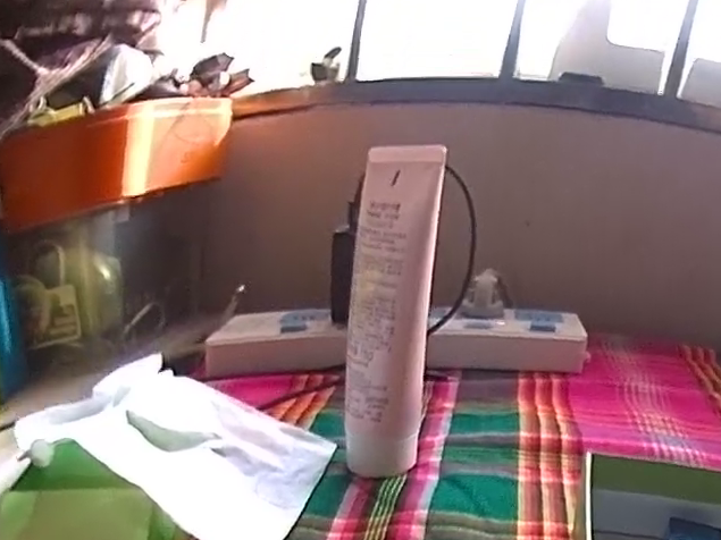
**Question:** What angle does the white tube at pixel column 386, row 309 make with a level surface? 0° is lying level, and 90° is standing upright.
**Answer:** 85°

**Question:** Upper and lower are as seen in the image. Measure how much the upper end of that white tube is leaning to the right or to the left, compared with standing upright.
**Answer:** To the right by 1°

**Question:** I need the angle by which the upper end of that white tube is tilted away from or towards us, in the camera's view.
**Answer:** Towards us by 9°

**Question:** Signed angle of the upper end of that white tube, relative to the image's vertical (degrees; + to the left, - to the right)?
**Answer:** -4

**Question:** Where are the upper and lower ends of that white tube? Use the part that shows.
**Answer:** column 404, row 144 and column 380, row 477

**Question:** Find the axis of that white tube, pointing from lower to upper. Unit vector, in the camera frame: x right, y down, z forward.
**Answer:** (0.02, -1.00, -0.10)

